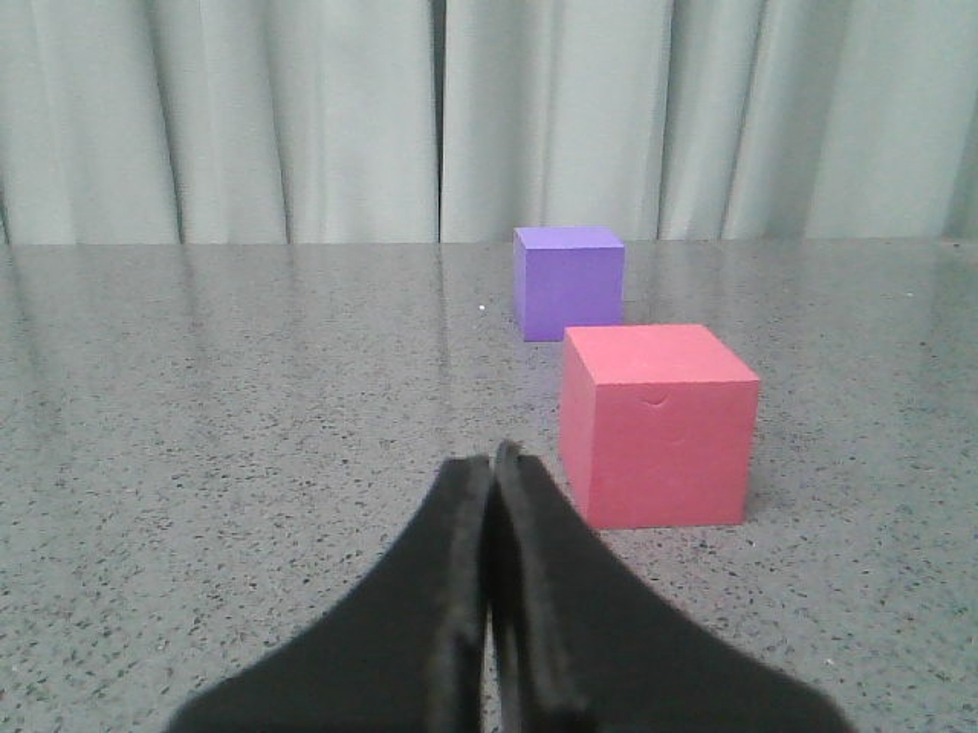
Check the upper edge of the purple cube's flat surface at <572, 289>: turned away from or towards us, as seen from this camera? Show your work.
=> Normal (right, down, forward): x=0.06, y=0.40, z=-0.92
Result: towards us
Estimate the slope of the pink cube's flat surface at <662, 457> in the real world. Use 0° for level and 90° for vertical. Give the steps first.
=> Normal (right, down, forward): x=0.04, y=0.38, z=-0.92
Up: x=0.00, y=-0.92, z=-0.39
Result: 90°
